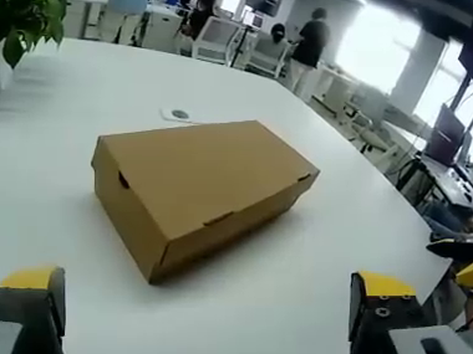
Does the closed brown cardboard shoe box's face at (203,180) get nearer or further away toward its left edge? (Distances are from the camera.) nearer
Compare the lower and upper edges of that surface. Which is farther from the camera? the upper edge
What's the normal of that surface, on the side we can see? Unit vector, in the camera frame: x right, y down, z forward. (0.38, -0.74, -0.55)
